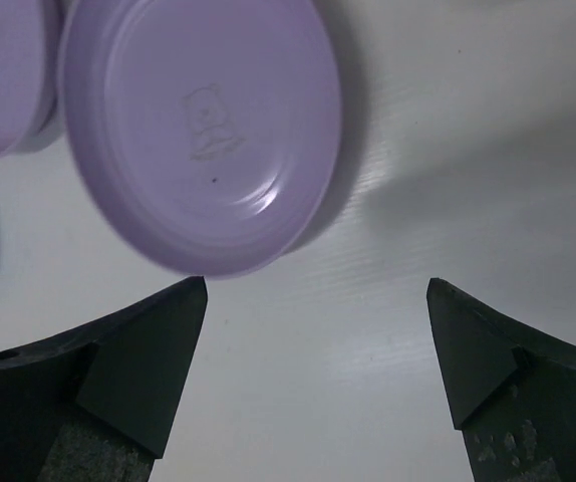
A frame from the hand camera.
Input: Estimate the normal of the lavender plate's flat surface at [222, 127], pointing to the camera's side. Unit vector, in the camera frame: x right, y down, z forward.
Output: (-0.45, 0.23, -0.86)
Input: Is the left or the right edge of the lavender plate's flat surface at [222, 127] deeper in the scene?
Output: the left edge
